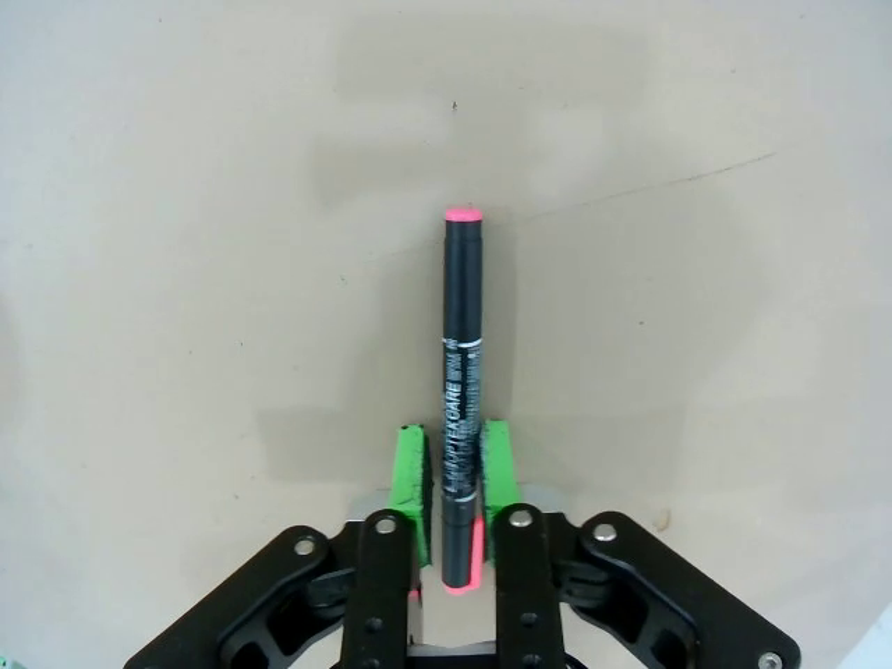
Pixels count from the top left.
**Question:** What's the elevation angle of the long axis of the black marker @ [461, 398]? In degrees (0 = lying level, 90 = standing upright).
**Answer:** 6°

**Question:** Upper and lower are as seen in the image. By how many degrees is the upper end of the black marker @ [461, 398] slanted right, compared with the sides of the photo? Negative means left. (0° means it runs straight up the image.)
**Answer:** 1

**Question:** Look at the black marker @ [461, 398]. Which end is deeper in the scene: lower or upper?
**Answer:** the lower end

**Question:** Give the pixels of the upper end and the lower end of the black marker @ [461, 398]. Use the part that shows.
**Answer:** [464, 209] and [456, 587]

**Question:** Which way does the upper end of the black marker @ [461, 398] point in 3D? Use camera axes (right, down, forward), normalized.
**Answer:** (0.01, -0.96, -0.29)

